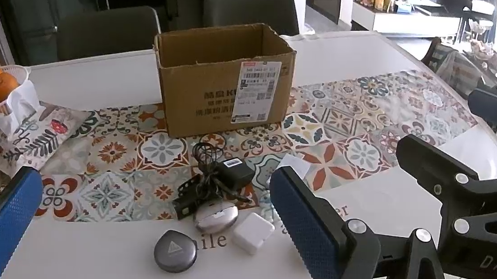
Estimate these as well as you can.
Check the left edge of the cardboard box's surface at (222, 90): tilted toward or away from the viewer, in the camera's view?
Toward
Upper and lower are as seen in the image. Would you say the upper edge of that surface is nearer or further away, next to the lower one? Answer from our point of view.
Nearer
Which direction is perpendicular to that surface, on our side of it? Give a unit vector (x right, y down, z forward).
(0.29, 0.69, -0.66)
